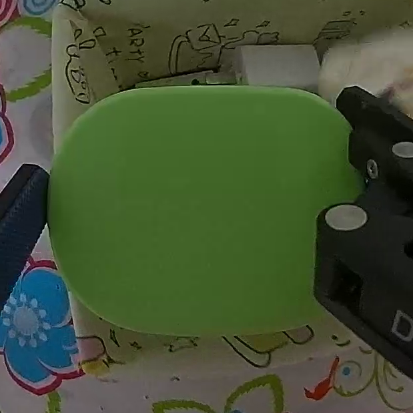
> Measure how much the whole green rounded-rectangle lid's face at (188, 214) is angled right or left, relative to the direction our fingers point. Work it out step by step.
Normal (right, down, forward): x=0.00, y=0.12, z=-0.99
Fingers: x=-0.01, y=-0.59, z=0.81
Result: 1 deg left.
